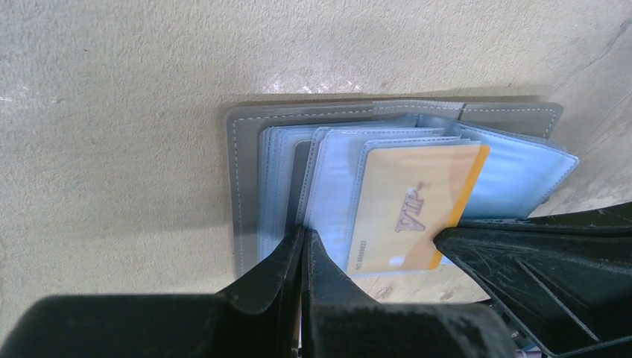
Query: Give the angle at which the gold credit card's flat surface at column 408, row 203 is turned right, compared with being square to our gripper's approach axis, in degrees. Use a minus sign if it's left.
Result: 8
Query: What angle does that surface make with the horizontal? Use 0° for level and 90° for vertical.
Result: 10°.
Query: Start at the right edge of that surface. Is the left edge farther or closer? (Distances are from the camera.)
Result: Closer.
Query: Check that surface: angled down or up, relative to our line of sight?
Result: Down.
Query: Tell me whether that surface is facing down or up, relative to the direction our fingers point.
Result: Up.
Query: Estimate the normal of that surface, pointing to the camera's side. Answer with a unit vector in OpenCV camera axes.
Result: x=0.13, y=0.59, z=-0.79
